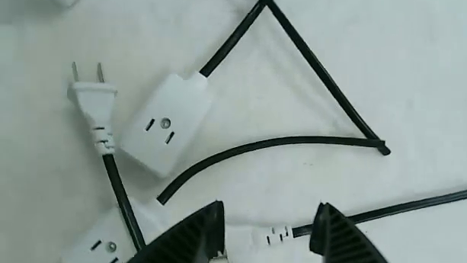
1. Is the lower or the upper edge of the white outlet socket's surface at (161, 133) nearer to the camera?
The lower edge.
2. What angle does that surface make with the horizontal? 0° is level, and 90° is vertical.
2 degrees.
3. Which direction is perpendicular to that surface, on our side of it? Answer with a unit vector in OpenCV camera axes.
x=-0.01, y=-0.17, z=-0.98
